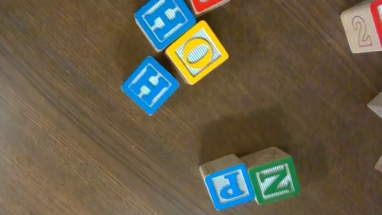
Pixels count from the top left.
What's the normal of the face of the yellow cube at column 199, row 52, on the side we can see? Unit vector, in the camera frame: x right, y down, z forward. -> x=0.14, y=0.09, z=-0.99
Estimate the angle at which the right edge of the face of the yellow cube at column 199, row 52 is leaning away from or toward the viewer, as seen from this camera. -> away from the viewer by 9 degrees
